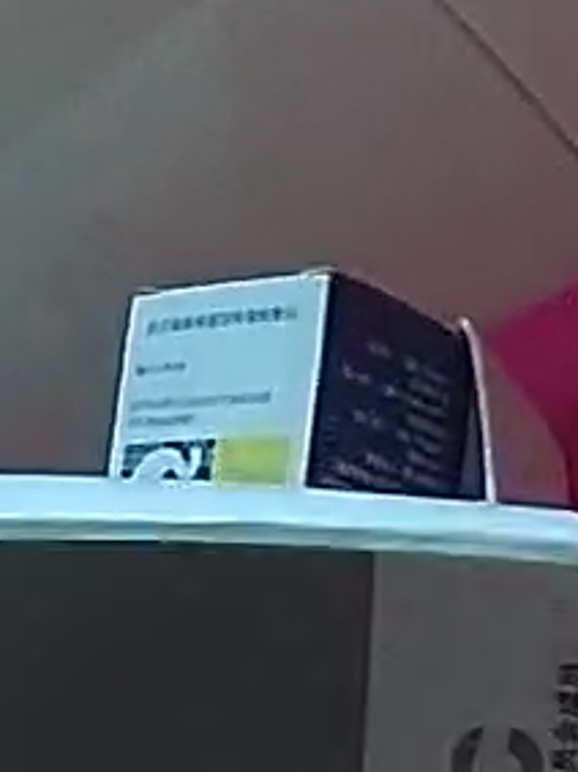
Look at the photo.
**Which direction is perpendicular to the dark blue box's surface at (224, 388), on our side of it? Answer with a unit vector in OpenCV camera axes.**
[-0.60, -0.26, -0.76]

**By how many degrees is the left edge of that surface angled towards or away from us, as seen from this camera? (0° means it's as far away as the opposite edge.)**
away from us by 41 deg

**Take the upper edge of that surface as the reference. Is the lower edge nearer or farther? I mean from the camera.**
nearer

